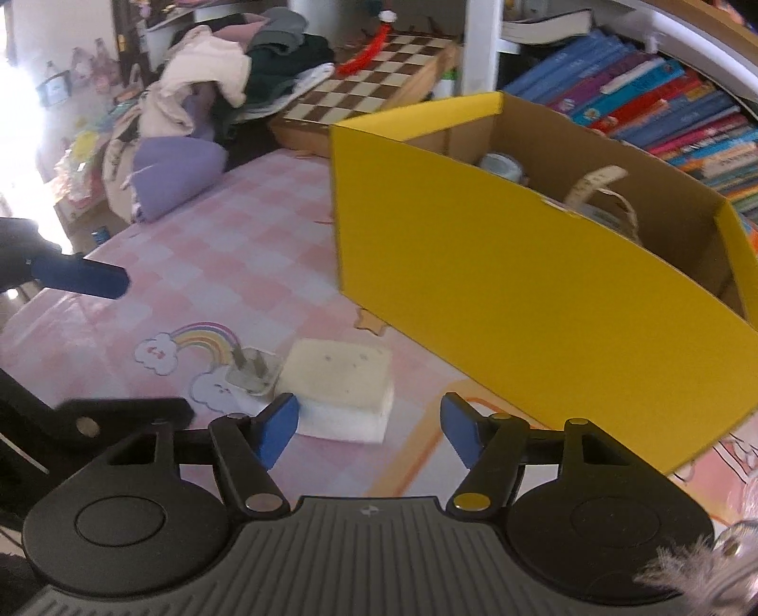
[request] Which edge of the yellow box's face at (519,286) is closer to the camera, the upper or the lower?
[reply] the upper edge
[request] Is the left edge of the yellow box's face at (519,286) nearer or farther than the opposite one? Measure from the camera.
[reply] farther
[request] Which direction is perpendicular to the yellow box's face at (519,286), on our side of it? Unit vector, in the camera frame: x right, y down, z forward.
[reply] (-0.65, 0.54, -0.53)
